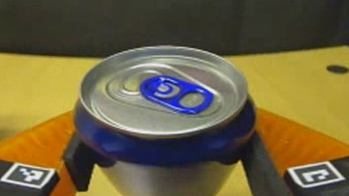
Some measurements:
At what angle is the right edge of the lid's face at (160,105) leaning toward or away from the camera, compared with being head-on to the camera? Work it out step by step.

Normal (right, down, forward): (0.03, -0.65, -0.76)
Result: 0 degrees

